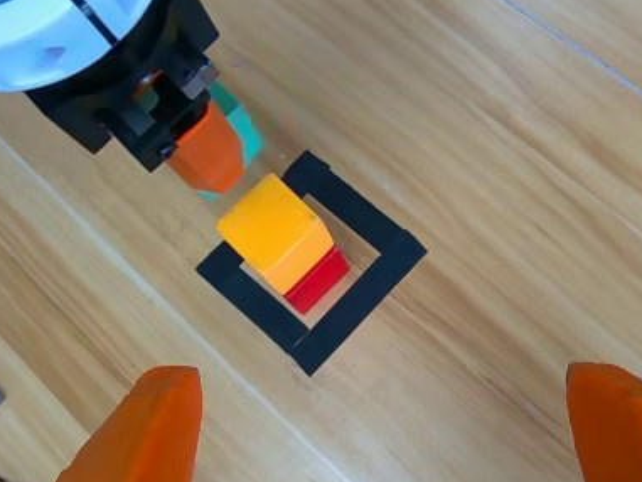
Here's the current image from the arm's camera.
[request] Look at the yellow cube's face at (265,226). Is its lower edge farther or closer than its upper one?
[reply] Closer.
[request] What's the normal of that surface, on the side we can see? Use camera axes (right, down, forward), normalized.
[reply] (-0.19, -0.34, -0.92)
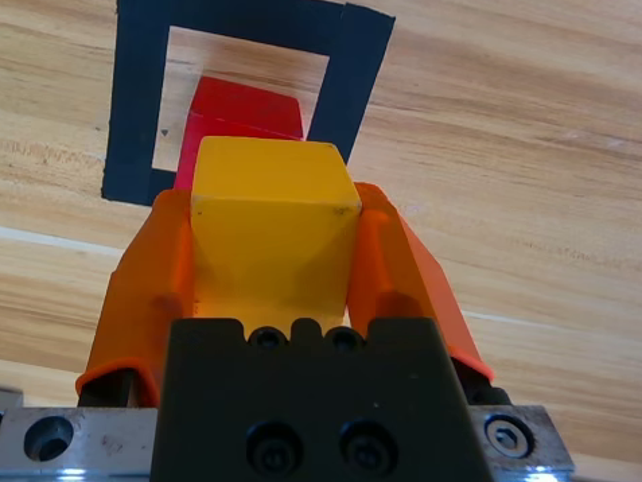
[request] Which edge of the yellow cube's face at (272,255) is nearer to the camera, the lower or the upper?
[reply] Upper.
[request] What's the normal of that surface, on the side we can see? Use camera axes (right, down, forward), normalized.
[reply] (0.13, 0.55, -0.82)
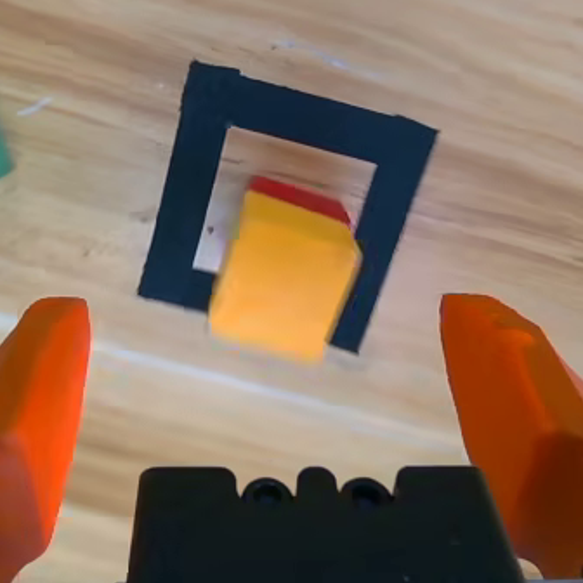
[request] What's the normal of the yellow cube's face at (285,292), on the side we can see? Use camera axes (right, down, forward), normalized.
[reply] (0.01, 0.31, -0.95)
